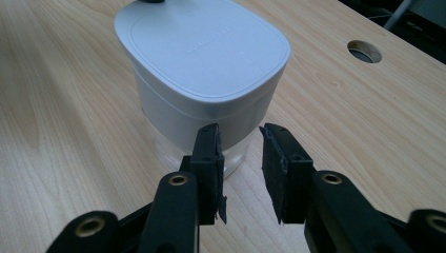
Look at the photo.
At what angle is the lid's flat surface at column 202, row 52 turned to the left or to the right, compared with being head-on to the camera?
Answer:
5° right
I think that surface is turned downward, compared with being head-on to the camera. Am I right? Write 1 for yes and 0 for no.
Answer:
0
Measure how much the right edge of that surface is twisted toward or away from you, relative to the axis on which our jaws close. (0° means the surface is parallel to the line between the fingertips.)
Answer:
7° away
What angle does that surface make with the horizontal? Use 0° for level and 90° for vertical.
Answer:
2°
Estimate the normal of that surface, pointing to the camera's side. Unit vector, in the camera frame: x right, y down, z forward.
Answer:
(0.13, -0.52, -0.85)
